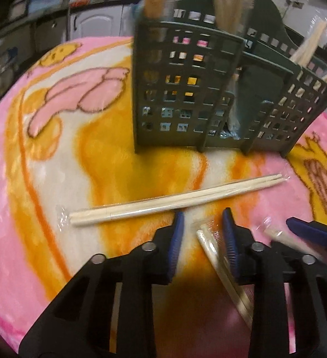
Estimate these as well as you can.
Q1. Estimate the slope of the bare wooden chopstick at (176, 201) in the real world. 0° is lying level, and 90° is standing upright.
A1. 0 degrees

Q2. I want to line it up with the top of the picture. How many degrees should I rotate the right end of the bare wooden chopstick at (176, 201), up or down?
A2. turn it 12 degrees down

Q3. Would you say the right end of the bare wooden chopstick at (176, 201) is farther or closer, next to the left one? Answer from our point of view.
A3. farther

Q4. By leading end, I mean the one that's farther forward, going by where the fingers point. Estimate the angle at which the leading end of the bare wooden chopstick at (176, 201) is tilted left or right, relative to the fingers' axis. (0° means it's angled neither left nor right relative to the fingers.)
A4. 67 degrees right

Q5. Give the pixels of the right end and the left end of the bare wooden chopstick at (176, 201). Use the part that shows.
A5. (284, 176) and (69, 220)

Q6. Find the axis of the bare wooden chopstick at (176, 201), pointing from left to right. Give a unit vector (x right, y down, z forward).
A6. (0.97, -0.16, 0.16)

